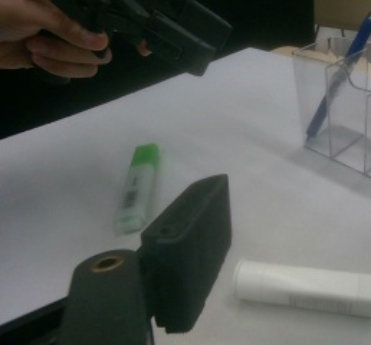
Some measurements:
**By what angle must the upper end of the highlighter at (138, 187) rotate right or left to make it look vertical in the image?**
Turn it left by 14 degrees.

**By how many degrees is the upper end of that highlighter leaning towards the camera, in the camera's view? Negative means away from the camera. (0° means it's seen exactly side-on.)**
-51

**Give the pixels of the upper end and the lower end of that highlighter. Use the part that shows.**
(149, 142) and (126, 234)

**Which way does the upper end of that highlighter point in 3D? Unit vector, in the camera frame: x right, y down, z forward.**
(0.04, -0.59, 0.80)

